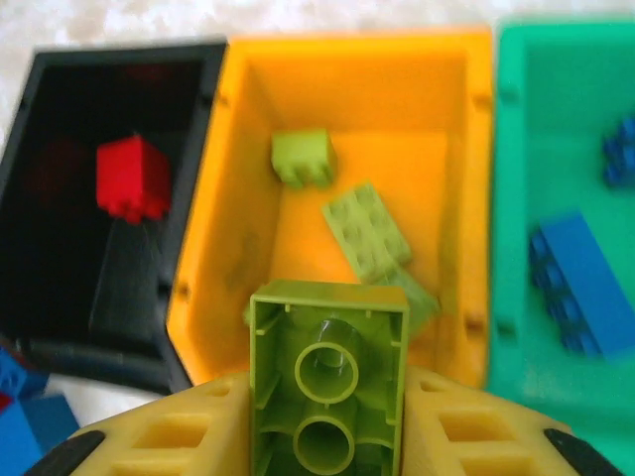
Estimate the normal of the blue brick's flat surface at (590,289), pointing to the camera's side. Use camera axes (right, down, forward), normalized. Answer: (-0.22, -0.23, -0.95)
